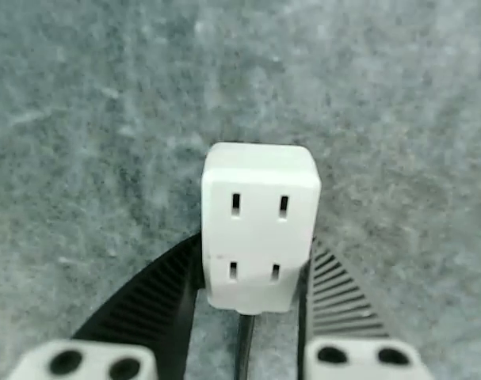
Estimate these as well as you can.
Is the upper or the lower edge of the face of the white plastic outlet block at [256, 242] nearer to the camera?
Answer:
upper
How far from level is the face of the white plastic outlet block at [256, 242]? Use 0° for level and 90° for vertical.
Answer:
8°
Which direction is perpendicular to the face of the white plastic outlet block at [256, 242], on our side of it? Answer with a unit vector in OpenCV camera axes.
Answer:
[-0.03, 0.51, -0.86]
